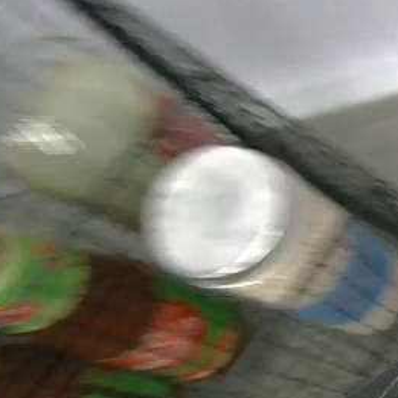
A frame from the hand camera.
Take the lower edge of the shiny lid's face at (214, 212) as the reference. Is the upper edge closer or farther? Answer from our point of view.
Farther
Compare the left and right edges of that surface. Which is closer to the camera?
Right
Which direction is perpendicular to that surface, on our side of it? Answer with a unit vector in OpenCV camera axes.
(-0.54, -0.34, -0.77)
